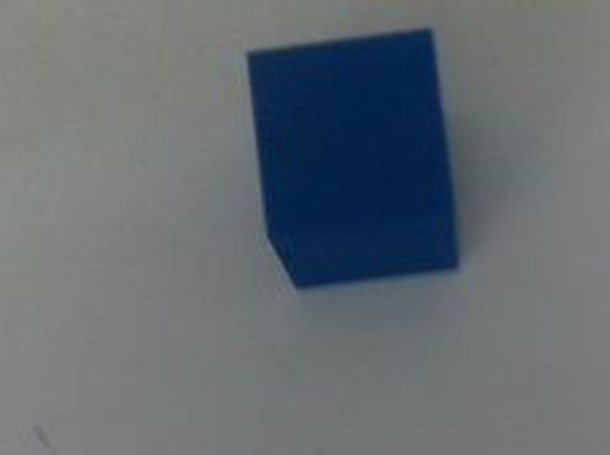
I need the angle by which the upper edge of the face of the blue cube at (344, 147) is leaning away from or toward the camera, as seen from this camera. away from the camera by 24°
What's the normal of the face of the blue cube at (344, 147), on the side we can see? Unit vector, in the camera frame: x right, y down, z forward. x=-0.11, y=-0.34, z=-0.93
